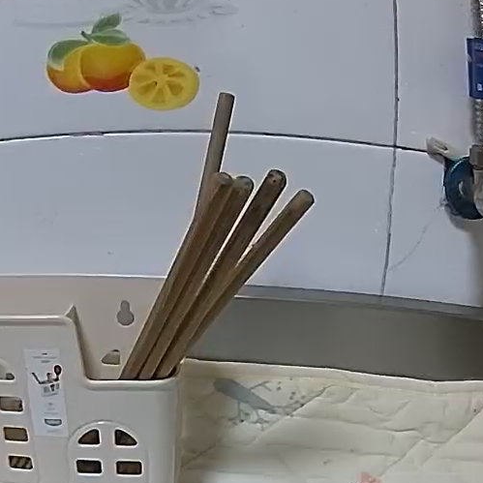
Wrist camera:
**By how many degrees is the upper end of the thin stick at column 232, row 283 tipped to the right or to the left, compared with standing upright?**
right by 34°

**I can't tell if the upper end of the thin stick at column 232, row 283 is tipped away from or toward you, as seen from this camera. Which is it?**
toward

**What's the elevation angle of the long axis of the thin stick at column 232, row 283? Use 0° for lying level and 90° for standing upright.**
54°

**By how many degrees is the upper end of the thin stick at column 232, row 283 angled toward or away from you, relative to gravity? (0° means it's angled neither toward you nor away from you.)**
toward by 16°

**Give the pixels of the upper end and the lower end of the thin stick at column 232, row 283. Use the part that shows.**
column 309, row 192 and column 155, row 375

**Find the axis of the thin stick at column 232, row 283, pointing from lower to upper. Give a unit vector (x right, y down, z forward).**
[0.57, -0.72, -0.40]

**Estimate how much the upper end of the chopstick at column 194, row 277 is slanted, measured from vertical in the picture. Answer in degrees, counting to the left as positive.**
-26

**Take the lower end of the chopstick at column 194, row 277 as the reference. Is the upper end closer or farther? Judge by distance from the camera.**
closer

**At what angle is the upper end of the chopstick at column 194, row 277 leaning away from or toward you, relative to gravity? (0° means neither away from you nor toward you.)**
toward by 31°

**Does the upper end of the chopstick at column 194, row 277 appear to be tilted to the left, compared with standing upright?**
no

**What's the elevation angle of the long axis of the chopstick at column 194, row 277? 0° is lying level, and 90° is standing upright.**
55°

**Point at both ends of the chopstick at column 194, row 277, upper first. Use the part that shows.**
column 244, row 176 and column 144, row 379

